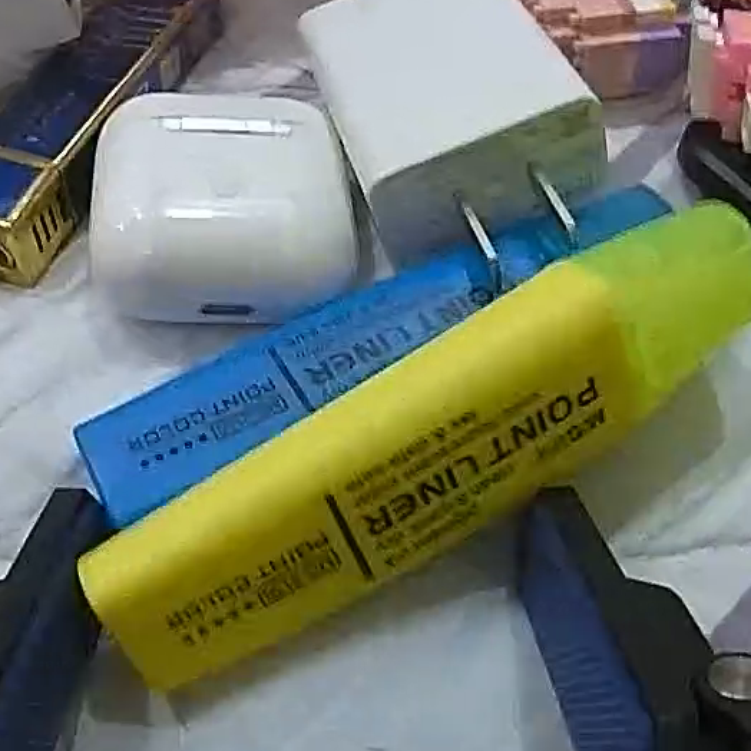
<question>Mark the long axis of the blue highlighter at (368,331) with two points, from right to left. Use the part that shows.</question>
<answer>(648,179) and (85,476)</answer>
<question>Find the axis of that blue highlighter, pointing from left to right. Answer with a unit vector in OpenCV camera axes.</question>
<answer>x=0.82, y=-0.45, z=0.34</answer>
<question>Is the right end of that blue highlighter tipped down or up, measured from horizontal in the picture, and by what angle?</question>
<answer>28° up</answer>
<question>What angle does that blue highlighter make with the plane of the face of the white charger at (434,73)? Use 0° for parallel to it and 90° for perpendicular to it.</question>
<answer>17°</answer>
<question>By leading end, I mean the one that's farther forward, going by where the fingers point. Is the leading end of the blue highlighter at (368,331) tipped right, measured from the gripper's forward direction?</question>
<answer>yes</answer>
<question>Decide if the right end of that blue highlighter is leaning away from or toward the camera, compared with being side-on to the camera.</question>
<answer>away from the camera</answer>
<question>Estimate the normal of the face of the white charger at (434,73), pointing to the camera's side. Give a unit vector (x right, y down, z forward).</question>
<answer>x=-0.27, y=-0.49, z=-0.83</answer>
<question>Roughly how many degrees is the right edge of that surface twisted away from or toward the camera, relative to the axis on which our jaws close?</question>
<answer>20° toward the camera</answer>
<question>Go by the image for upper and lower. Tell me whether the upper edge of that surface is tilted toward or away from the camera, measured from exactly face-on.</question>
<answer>away from the camera</answer>
